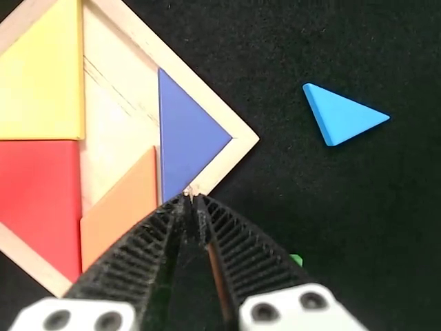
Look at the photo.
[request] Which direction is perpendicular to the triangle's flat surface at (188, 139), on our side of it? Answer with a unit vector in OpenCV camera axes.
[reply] (0.08, 0.03, -1.00)
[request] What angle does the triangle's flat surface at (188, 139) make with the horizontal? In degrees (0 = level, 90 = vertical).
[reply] 3 degrees.
